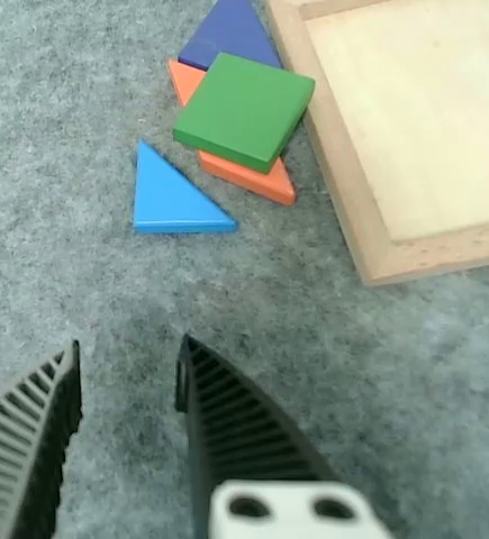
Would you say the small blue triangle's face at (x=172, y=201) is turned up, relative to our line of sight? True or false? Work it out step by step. Normal (right, down, forward): x=0.10, y=-0.44, z=-0.89
Result: True
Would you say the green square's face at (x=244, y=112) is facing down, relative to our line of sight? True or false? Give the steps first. Normal (right, down, forward): x=0.08, y=-0.34, z=-0.94
Result: False
